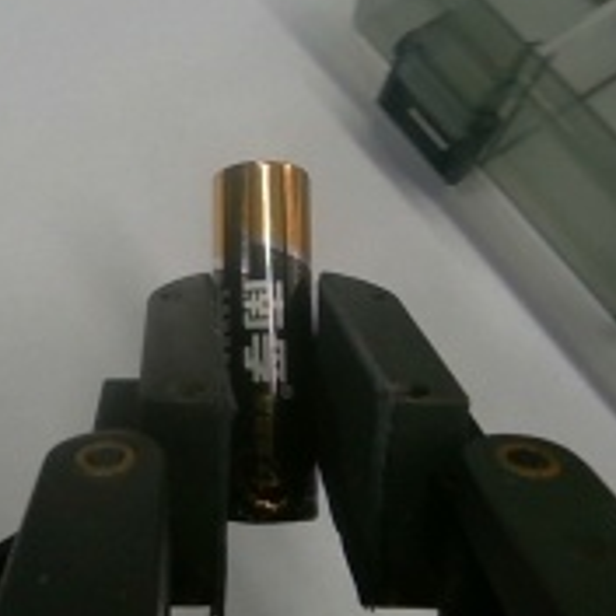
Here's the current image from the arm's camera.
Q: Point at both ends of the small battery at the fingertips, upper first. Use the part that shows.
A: x=259, y=162 and x=279, y=520
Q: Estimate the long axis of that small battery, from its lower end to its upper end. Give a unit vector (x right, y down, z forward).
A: x=-0.06, y=-1.00, z=0.08
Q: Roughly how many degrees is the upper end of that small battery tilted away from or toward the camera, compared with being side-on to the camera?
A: Away from the camera by 2°
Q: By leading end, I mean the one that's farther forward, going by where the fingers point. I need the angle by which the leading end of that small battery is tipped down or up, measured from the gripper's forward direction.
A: Up by 67°
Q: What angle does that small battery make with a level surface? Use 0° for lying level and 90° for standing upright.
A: 13°
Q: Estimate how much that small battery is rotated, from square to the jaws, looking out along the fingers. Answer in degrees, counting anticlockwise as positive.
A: 3
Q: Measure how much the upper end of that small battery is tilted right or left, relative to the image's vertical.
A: Left by 3°
